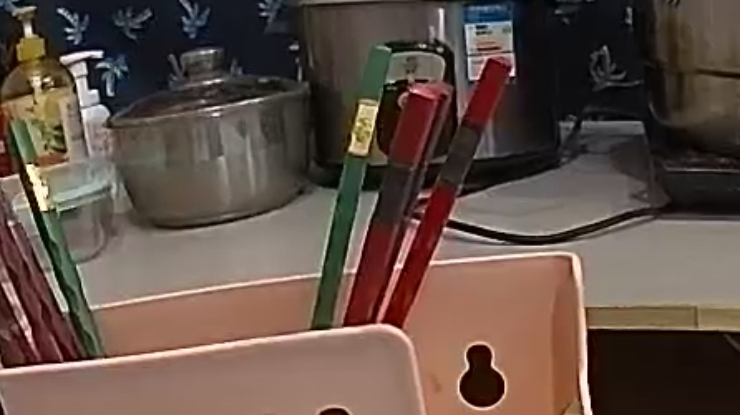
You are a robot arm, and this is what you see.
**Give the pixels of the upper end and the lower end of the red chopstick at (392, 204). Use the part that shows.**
(429, 81) and (358, 327)

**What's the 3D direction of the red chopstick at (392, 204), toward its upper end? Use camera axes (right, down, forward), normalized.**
[0.19, -0.76, -0.62]

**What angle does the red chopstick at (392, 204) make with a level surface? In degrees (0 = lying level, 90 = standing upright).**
58 degrees.

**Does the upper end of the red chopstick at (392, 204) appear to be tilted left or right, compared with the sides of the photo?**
Right.

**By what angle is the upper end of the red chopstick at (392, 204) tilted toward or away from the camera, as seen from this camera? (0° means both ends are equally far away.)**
Toward by 38 degrees.

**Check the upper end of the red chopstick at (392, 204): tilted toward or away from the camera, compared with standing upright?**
Toward.

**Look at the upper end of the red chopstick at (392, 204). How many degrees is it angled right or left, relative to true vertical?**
Right by 19 degrees.

